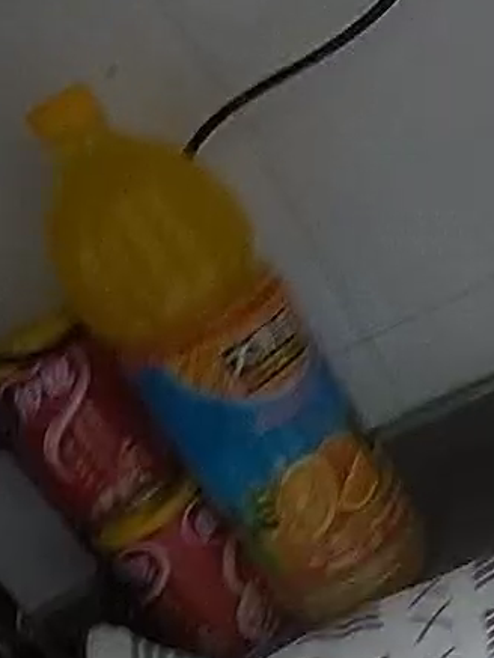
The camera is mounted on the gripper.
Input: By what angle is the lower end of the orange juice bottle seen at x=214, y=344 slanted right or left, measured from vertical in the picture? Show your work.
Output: Ends: lower x=376, y=601; upper x=50, y=96
Result: 33 deg right
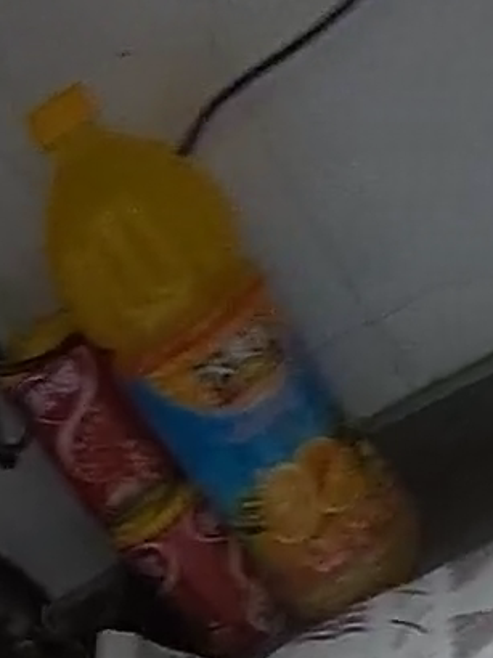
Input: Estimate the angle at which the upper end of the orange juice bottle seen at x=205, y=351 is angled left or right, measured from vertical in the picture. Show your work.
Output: Ends: upper x=61, y=90; lower x=370, y=606
Result: 31 deg left
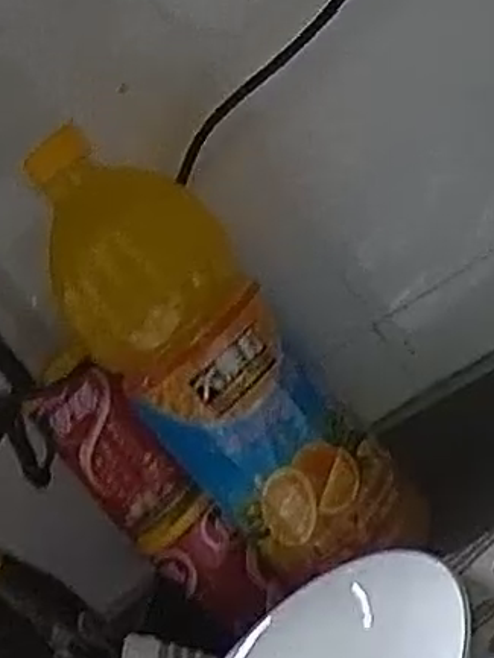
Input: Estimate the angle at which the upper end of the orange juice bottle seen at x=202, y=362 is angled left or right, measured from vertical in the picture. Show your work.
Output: Ends: upper x=44, y=138; lower x=379, y=581
Result: 37 deg left
